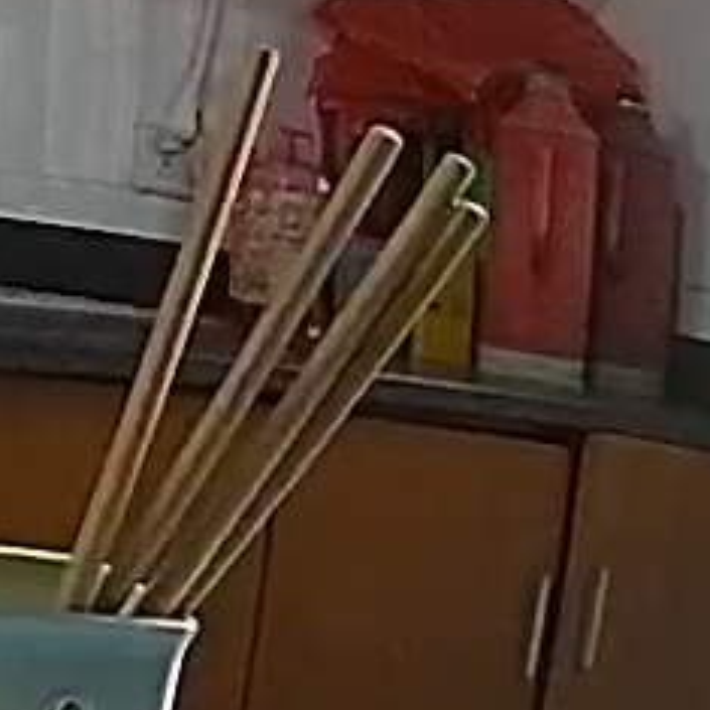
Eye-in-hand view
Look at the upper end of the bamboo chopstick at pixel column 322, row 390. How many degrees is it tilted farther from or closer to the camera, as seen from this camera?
2° closer
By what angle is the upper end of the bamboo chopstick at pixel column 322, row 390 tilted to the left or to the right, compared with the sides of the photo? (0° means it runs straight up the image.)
37° right
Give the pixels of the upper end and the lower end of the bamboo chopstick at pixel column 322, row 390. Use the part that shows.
column 480, row 172 and column 155, row 605
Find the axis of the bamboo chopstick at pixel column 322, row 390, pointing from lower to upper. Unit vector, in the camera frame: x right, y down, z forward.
x=0.63, y=-0.78, z=0.00
